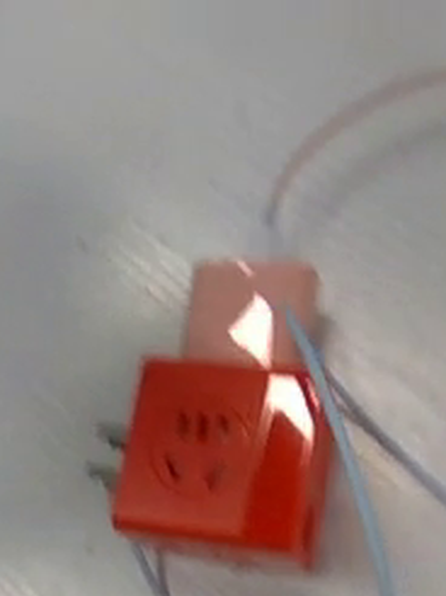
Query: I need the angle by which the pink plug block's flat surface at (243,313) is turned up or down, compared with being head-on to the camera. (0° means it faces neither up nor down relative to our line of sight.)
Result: 21° up.
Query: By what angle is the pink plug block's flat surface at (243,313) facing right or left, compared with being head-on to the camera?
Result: 9° left.
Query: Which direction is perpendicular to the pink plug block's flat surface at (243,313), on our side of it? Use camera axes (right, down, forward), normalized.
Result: [-0.17, -0.37, -0.91]
